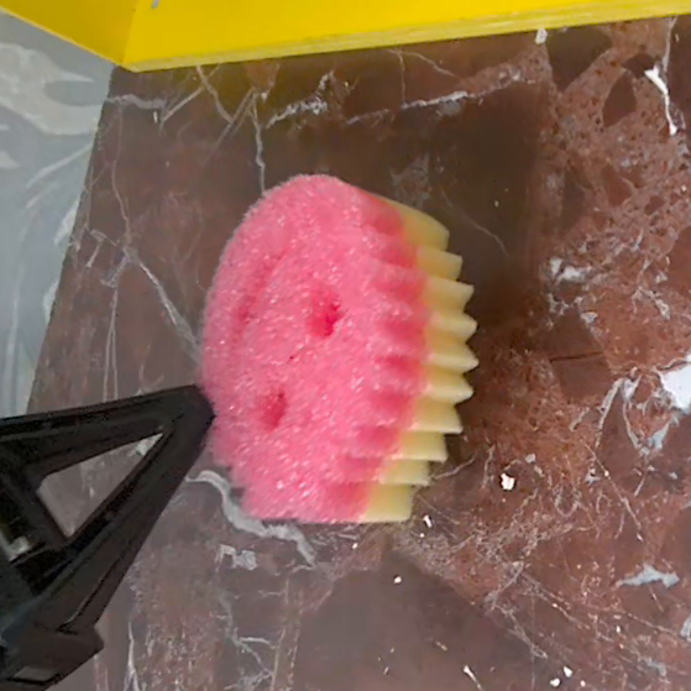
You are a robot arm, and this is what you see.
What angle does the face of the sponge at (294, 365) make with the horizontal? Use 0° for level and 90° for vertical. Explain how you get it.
Normal (right, down, forward): (-0.78, -0.15, -0.61)
Up: (-0.80, -0.21, -0.56)
Result: 5 degrees
